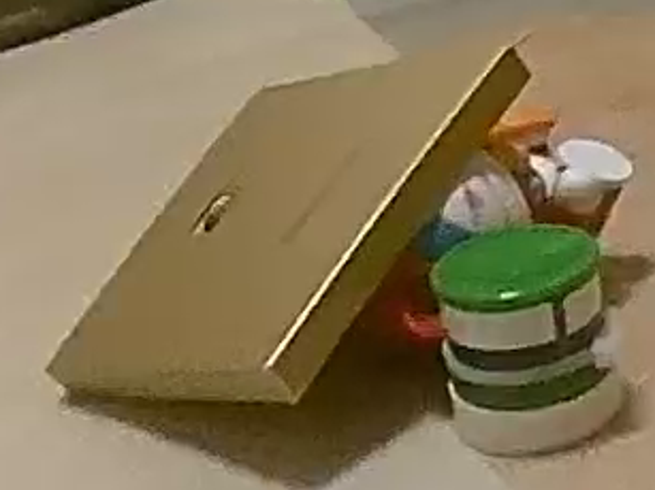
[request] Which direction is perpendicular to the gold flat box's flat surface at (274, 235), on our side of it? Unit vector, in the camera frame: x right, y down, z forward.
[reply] (-0.60, -0.68, -0.42)
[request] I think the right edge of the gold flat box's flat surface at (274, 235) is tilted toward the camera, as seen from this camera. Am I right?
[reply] Yep
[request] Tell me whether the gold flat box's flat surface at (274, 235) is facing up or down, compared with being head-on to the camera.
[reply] Up
